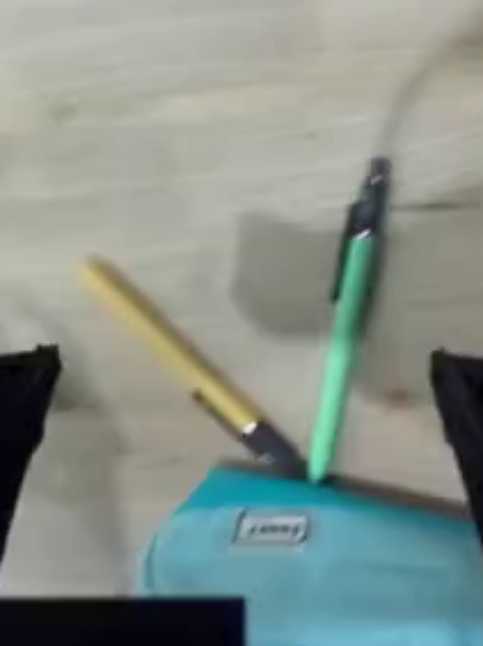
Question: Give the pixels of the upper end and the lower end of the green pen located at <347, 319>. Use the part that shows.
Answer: <377, 157> and <318, 481>

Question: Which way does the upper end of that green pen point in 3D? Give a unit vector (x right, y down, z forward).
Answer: [0.15, -0.97, -0.21]

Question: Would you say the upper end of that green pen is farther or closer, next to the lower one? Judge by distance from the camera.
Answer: Closer.

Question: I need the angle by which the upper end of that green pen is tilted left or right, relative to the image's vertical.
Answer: 10° right.

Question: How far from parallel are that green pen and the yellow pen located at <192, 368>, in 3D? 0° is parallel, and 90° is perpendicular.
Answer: 57°.

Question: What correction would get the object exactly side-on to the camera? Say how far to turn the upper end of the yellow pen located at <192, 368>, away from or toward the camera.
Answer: Turn it 7° toward the camera.

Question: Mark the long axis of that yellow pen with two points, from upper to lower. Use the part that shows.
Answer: <86, 261> and <299, 476>

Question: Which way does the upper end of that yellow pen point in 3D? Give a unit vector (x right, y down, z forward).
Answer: [-0.71, -0.70, 0.11]

